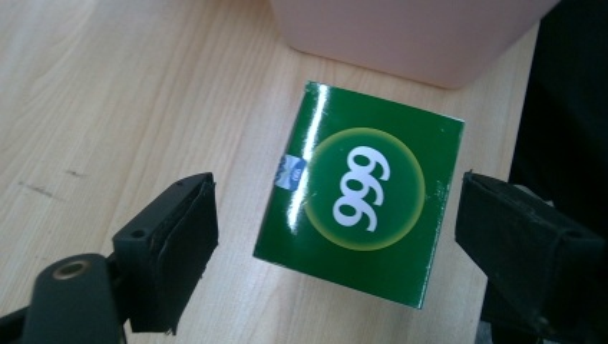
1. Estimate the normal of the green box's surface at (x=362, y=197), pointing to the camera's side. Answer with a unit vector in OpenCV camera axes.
(-0.06, -0.16, -0.99)
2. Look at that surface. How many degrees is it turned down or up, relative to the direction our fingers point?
27° up
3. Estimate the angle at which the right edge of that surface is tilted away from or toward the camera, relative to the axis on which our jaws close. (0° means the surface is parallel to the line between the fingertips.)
3° toward
